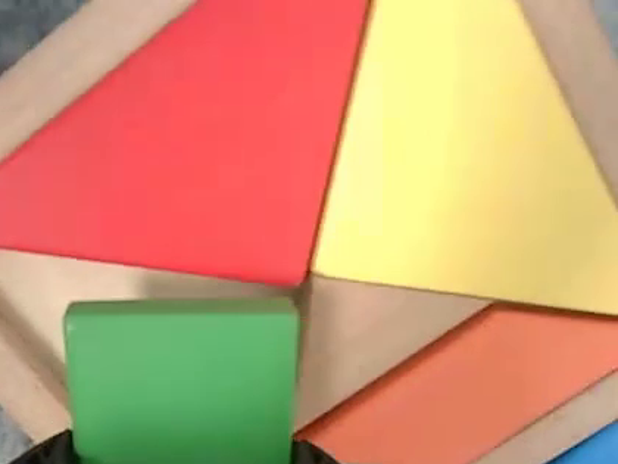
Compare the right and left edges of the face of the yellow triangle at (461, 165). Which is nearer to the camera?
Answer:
the left edge
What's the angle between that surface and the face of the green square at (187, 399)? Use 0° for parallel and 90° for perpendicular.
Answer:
5°
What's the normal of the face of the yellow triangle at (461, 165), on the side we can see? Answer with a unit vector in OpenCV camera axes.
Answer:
[0.25, 0.15, -0.96]
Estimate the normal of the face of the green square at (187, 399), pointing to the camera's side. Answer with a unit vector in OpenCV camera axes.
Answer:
[0.18, 0.20, -0.96]
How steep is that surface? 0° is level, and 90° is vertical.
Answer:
5°
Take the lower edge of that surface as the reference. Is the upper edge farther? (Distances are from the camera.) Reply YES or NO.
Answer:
NO
